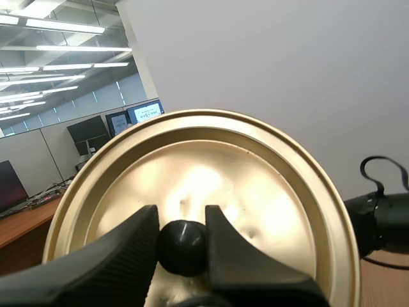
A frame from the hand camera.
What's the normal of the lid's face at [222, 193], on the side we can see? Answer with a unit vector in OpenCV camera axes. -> (-0.18, -0.32, -0.93)
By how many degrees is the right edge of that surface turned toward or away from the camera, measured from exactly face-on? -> 7° toward
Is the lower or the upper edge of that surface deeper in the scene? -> upper
